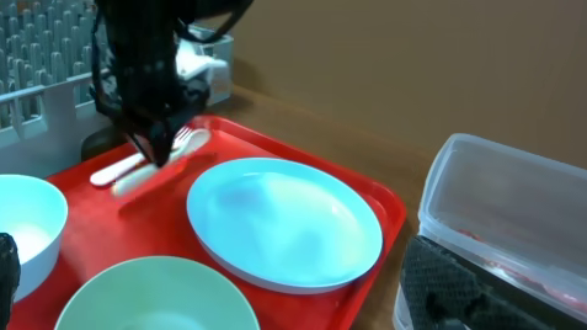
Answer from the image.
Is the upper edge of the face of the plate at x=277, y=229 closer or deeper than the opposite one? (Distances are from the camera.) deeper
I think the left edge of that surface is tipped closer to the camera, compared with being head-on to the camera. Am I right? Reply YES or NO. YES
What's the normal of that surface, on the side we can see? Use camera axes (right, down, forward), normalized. (0.18, -0.83, -0.52)
